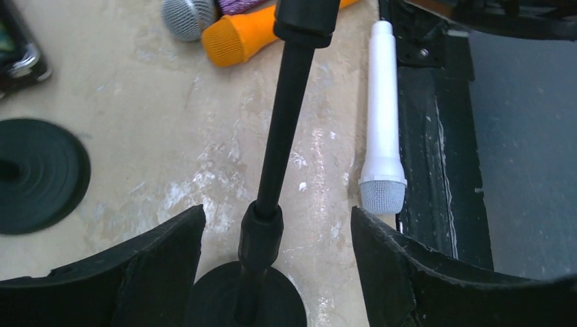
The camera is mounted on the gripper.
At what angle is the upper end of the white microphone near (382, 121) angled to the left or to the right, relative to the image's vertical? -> 1 degree left
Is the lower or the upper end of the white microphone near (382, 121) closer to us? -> lower
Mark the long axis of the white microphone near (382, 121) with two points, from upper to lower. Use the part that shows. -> (381, 21) and (383, 214)
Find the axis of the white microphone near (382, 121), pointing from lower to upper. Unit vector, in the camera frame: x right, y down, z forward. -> [0.10, -0.94, 0.34]
